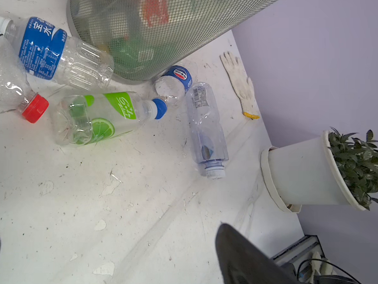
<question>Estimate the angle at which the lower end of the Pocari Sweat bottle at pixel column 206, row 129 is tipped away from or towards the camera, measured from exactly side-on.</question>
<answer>16 degrees towards the camera.</answer>
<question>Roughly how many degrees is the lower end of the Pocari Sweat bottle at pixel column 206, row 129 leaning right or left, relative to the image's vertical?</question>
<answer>12 degrees right.</answer>
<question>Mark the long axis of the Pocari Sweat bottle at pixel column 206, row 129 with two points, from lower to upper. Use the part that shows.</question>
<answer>column 216, row 179 and column 196, row 83</answer>
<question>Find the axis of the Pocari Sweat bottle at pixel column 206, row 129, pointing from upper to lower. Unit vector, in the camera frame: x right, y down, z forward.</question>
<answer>[0.15, 0.96, -0.23]</answer>
